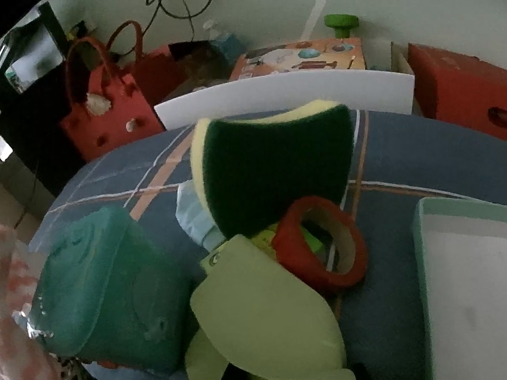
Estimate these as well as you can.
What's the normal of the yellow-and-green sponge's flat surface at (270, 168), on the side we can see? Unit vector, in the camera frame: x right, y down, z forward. (0.42, 0.35, -0.84)
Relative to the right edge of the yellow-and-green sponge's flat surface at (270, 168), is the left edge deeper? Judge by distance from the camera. No
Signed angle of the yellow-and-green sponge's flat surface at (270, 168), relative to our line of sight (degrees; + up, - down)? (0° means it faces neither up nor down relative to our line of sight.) -19
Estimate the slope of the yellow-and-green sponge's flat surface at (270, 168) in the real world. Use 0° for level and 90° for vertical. 82°
